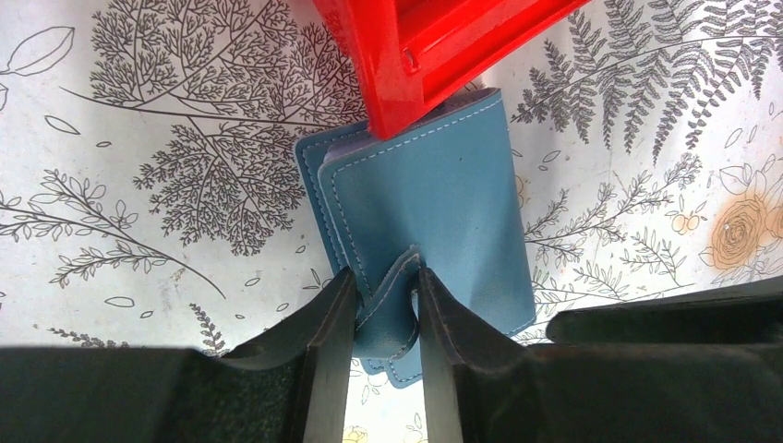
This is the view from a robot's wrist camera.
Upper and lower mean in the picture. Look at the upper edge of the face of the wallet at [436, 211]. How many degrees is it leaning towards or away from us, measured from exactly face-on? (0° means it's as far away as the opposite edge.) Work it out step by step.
Normal (right, down, forward): (0.46, 0.27, -0.84)
Result: towards by 18°

